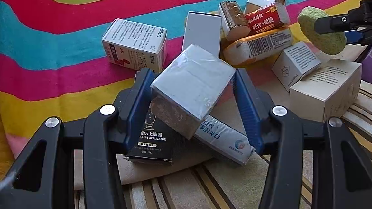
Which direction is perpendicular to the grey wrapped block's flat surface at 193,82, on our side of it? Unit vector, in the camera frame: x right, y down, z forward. (0.17, -0.39, -0.91)
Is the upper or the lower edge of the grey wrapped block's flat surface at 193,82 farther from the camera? the upper edge
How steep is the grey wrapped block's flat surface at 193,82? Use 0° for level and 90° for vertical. 7°
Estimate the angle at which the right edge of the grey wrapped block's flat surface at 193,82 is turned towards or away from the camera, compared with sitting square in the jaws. away from the camera by 10°
